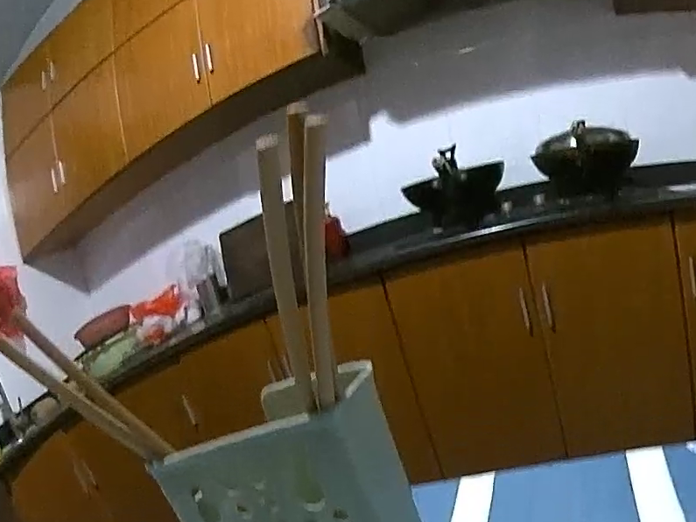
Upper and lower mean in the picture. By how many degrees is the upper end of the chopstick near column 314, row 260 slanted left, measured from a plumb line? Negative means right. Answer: -12
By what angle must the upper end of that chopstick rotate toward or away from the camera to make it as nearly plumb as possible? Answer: turn it away from the camera by 29°
